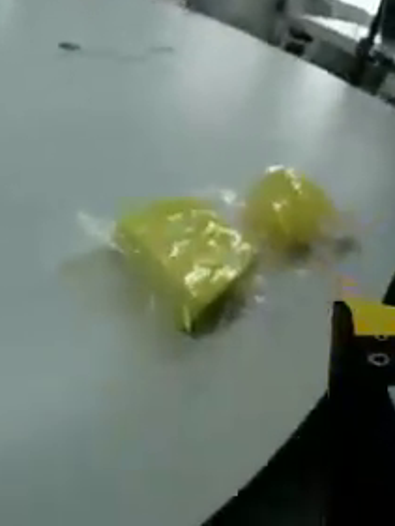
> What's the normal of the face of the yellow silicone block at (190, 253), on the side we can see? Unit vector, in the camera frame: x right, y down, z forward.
(0.33, -0.64, -0.69)
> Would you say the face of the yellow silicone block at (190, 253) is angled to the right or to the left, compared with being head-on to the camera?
Right
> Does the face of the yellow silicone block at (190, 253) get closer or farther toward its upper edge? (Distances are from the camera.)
Farther
